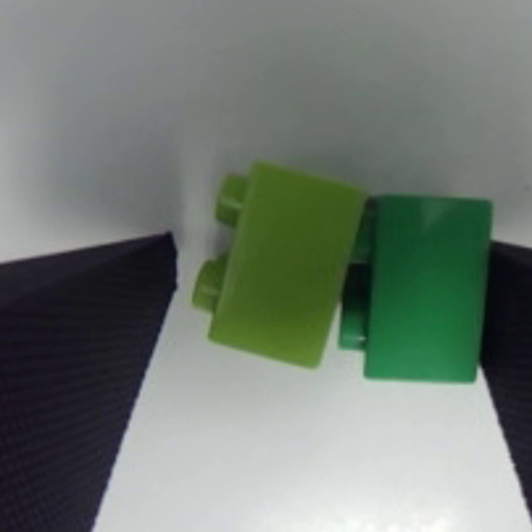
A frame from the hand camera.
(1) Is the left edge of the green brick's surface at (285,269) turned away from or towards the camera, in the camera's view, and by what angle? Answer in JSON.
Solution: {"direction": "away", "degrees": 3}
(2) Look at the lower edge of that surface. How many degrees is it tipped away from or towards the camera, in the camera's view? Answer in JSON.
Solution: {"direction": "away", "degrees": 5}
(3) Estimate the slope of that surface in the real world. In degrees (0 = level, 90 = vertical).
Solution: 2 deg.
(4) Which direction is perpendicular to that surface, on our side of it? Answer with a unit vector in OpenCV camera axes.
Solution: [-0.09, 0.08, -0.99]
